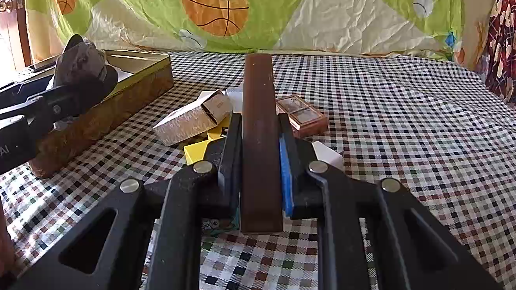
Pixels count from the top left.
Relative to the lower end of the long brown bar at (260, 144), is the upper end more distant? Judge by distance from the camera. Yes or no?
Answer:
Yes
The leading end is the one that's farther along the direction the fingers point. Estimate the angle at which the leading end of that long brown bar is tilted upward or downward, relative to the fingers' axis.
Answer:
27 degrees up
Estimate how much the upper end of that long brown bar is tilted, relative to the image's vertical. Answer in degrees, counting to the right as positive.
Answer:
-1
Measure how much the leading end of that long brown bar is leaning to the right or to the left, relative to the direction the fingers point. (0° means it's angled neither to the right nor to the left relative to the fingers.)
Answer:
1 degree left
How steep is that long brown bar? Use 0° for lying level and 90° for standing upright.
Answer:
24 degrees
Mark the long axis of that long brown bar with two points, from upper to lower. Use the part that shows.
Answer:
(258, 53) and (261, 233)
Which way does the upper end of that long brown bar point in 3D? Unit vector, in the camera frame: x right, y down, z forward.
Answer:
(-0.01, -0.89, 0.46)
